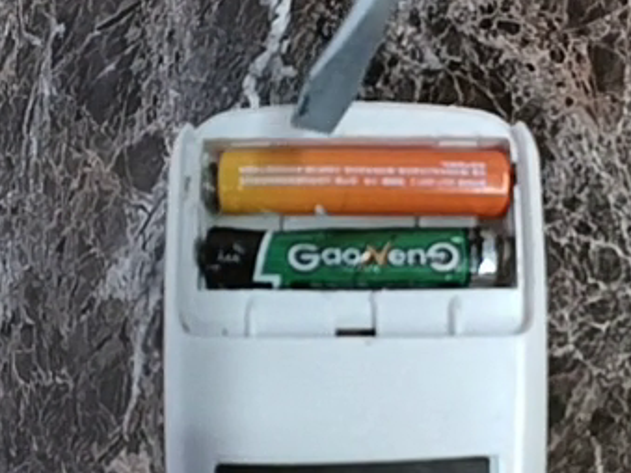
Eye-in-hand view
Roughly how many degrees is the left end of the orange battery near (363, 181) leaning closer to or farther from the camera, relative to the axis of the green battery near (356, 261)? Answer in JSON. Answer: {"direction": "farther", "degrees": 1}
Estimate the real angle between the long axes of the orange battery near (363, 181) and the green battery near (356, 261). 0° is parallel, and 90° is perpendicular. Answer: 1 degree
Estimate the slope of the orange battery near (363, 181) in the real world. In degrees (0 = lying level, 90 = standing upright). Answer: 12 degrees
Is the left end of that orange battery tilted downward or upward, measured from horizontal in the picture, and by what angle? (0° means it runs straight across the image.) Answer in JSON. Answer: {"direction": "up", "degrees": 1}
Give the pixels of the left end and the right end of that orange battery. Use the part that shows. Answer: (215, 180) and (511, 184)
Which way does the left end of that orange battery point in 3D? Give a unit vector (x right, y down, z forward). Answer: (-1.00, -0.02, 0.10)
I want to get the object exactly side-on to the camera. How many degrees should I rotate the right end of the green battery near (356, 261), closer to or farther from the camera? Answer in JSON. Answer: {"turn": "farther", "degrees": 1}
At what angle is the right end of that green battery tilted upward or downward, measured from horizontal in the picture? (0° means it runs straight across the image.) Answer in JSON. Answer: {"direction": "none", "degrees": 0}
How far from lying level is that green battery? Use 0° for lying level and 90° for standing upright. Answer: 12 degrees
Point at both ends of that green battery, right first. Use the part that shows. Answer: (512, 261) and (200, 260)
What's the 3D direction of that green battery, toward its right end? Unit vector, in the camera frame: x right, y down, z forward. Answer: (1.00, 0.00, -0.09)
